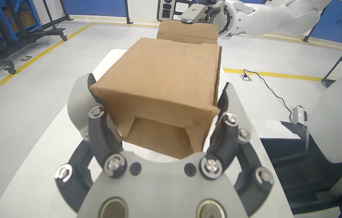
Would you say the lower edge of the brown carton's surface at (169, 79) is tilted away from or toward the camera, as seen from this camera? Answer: toward
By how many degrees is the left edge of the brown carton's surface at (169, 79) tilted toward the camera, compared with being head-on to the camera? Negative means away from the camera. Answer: 2
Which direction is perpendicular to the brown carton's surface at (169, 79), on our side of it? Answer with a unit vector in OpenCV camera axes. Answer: (0.04, -0.53, -0.85)
